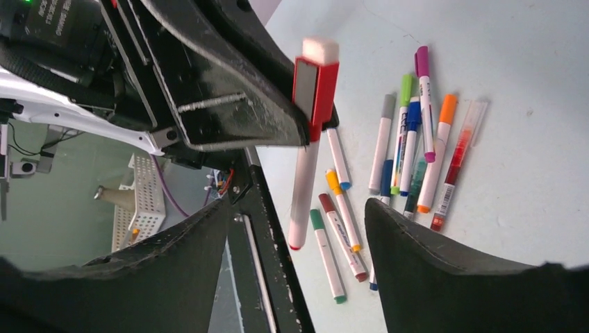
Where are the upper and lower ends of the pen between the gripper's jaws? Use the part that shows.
(324, 38) and (295, 250)
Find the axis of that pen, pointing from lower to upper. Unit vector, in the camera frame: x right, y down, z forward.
[0.08, -0.78, -0.62]
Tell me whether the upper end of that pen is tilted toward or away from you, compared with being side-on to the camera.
Toward
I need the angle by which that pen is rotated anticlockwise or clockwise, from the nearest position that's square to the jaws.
Clockwise by 6°
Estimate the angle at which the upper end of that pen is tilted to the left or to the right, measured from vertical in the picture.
Right by 8°
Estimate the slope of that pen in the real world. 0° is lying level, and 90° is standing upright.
31°
